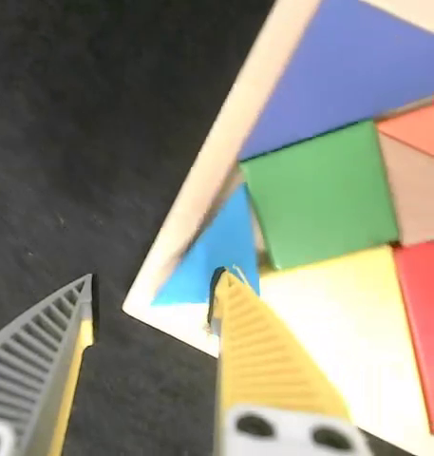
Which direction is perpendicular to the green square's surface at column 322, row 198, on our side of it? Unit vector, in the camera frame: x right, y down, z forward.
[0.01, 0.30, -0.96]
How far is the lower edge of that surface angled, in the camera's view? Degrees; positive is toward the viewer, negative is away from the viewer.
-14
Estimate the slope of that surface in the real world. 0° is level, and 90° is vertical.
2 deg
